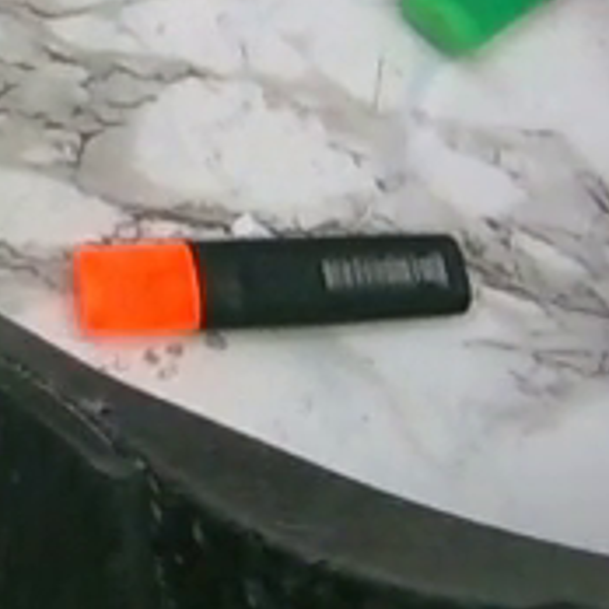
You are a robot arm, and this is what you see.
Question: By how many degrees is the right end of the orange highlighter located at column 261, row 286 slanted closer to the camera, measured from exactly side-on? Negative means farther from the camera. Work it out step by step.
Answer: Ends: right column 467, row 269; left column 77, row 301
Axis, left to right (right, down, forward): x=0.94, y=-0.11, z=0.33
Result: -18

